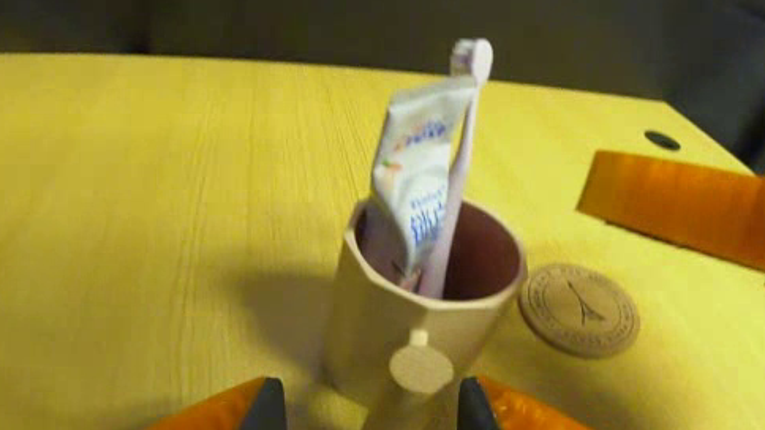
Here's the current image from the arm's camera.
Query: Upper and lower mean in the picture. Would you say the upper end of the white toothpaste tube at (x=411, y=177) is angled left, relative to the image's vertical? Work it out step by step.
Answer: Ends: upper (x=432, y=69); lower (x=388, y=285)
Result: No.
